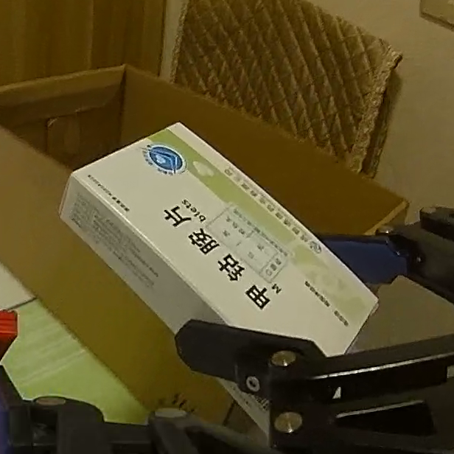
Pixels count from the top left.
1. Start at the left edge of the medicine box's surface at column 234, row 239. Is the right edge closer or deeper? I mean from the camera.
deeper
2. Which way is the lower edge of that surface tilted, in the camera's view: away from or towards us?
towards
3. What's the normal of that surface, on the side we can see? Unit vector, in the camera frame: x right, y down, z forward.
(0.40, -0.65, -0.65)
